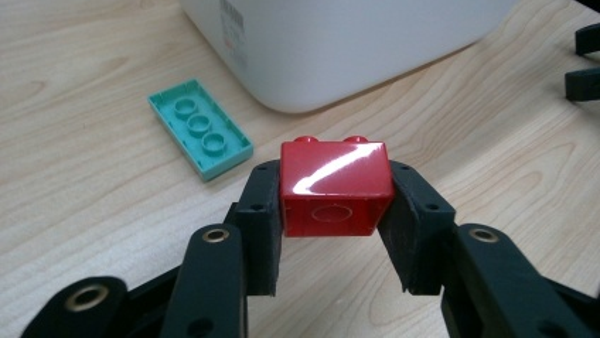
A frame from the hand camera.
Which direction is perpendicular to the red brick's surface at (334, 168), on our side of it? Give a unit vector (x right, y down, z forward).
[0.00, -0.51, -0.86]

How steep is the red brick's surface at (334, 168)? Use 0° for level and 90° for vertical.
7°

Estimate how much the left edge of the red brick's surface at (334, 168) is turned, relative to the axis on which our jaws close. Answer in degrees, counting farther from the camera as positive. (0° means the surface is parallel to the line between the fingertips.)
0

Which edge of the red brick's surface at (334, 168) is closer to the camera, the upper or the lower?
the lower edge

